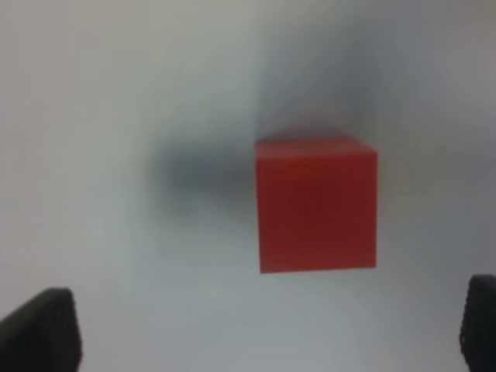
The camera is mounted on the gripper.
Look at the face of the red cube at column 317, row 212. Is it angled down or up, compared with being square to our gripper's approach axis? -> Up
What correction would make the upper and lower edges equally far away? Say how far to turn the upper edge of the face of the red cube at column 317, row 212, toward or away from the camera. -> Turn it 14° away from the camera
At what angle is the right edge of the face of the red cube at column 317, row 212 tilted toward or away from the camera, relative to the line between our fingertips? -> 0°
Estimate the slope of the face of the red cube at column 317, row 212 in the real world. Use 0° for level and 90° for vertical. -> 2°
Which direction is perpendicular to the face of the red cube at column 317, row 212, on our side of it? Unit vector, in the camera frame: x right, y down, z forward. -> (0.01, 0.18, -0.98)
